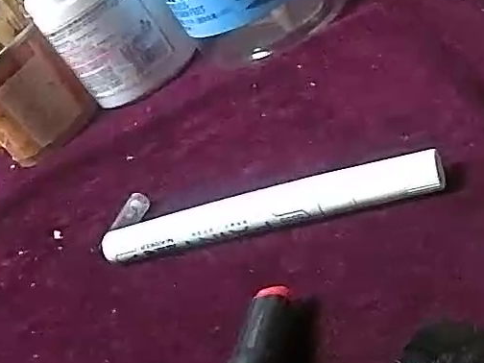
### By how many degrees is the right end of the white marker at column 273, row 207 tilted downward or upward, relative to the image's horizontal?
14 degrees up

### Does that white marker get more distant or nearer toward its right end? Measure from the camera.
nearer

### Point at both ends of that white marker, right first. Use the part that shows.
column 445, row 167 and column 102, row 252

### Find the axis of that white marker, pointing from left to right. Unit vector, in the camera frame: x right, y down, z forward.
[0.84, -0.24, -0.48]

